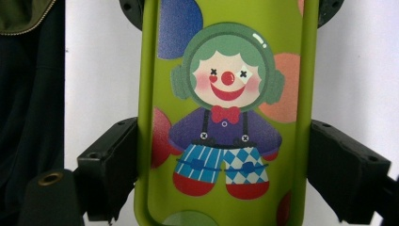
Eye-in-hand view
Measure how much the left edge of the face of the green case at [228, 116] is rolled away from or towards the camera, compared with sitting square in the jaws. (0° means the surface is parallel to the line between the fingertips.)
2 degrees away from the camera
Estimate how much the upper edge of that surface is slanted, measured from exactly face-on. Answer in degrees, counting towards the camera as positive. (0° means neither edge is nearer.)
2
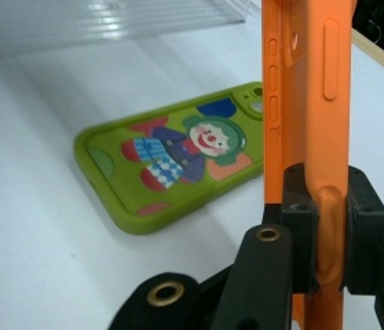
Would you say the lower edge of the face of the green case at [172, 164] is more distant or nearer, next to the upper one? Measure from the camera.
nearer
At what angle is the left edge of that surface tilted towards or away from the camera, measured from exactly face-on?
1 degree towards the camera
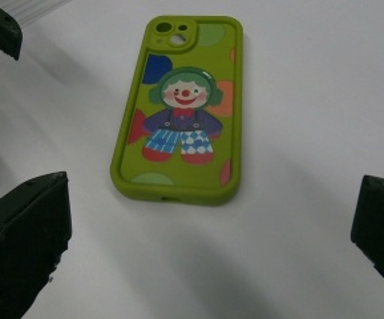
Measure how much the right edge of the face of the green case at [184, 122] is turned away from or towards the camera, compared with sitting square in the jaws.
6 degrees towards the camera
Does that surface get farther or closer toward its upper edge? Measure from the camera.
farther
